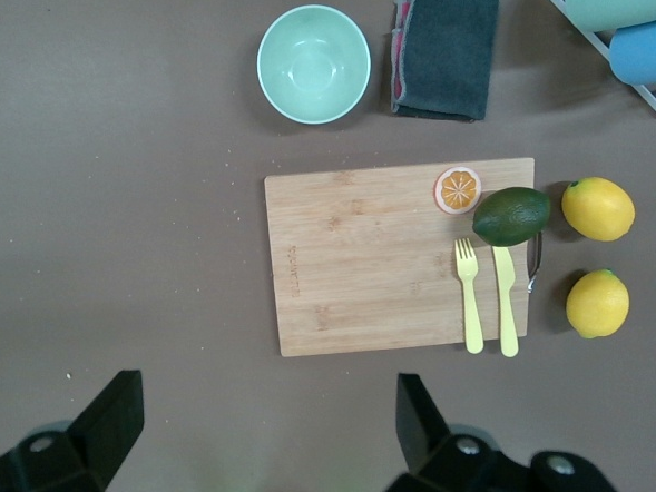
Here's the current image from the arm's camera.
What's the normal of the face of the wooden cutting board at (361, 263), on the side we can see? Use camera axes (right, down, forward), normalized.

x=0.08, y=0.26, z=-0.96

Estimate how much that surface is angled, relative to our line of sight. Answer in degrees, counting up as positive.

-18

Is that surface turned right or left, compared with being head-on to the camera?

right

